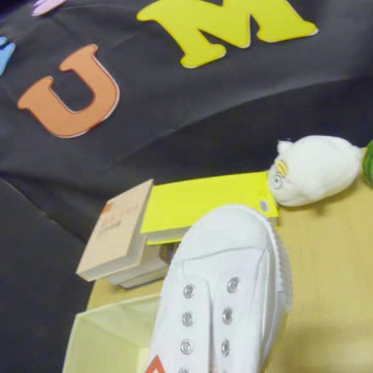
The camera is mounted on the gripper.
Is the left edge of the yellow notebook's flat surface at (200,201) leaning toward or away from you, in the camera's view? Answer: Away
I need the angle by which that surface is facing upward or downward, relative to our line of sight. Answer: 49 degrees up
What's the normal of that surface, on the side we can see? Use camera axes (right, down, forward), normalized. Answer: (-0.20, -0.78, -0.59)
